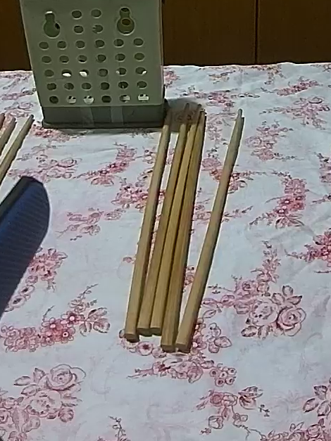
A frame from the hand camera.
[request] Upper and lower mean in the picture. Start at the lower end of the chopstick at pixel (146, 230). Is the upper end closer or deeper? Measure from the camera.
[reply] deeper
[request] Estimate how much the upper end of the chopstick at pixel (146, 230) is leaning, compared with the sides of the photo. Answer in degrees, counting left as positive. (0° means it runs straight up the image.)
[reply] -10
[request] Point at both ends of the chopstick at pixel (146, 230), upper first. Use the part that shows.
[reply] (168, 119) and (128, 341)
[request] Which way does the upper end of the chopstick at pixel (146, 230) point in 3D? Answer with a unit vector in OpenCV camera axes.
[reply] [0.10, -0.71, 0.69]
